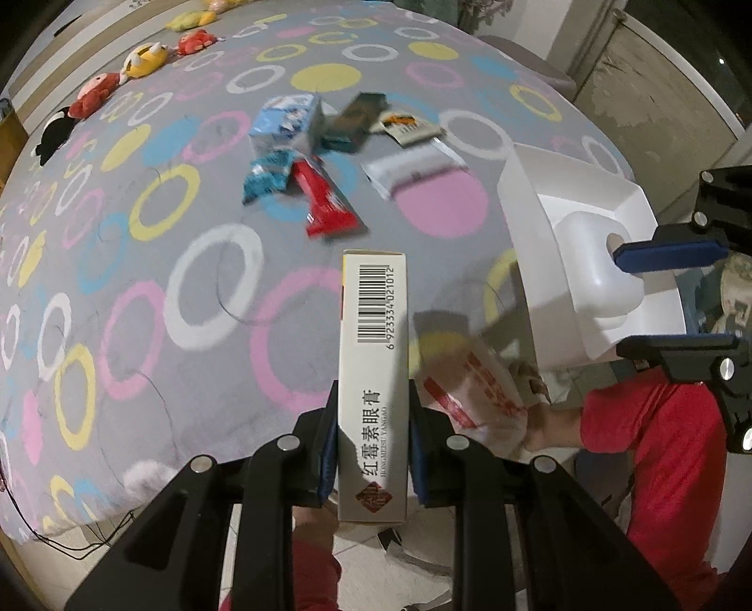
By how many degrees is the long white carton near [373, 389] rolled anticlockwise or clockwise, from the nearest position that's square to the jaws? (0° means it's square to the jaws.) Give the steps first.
Ends: upper [376, 250]; lower [369, 526]
Axis, lower to upper (right, down, forward): (0.02, -0.95, 0.30)
Fingers: (-0.02, -0.23, 0.97)
Result: 1 degree clockwise.
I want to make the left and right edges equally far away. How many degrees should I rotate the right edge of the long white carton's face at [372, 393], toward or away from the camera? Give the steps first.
Normal (right, down, forward): (0.00, -0.30, -0.95)
Result: 0 degrees.
